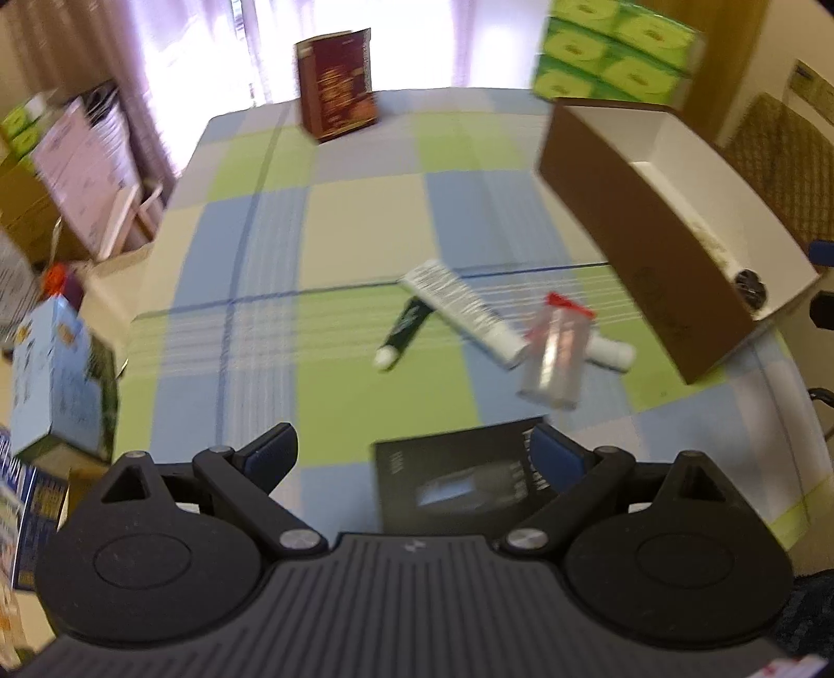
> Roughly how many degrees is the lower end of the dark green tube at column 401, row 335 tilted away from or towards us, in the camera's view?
towards by 33°
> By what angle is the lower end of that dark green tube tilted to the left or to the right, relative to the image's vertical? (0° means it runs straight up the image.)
left by 31°
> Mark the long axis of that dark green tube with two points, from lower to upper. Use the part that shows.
column 380, row 370 and column 423, row 300
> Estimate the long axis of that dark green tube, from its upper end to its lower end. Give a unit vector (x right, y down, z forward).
[-0.41, 0.72, -0.56]
